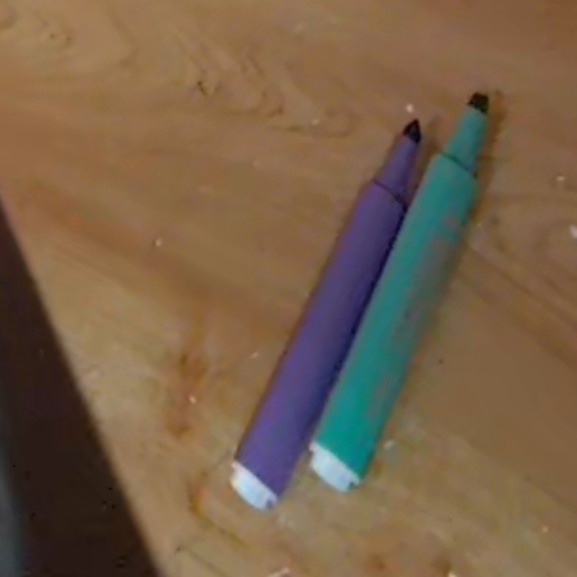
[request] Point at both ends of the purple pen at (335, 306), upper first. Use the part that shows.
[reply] (416, 125) and (248, 502)
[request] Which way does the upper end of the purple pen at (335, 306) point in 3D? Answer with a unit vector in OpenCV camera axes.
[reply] x=0.51, y=-0.85, z=0.15
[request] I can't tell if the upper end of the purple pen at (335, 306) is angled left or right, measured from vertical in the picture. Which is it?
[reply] right
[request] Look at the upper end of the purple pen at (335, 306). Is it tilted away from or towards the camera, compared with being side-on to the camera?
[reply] away from the camera
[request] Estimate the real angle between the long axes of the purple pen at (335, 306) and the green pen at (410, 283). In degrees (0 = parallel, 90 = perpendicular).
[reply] 2 degrees
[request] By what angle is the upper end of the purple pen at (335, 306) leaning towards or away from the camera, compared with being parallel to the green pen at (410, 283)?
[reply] 2 degrees towards the camera
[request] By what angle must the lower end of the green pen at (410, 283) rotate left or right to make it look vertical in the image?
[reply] turn it 22 degrees right
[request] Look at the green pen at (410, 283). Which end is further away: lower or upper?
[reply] the upper end
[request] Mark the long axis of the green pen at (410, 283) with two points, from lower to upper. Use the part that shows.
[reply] (330, 485) and (484, 95)
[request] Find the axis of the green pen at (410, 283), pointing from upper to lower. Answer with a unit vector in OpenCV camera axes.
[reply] x=-0.49, y=0.86, z=-0.18
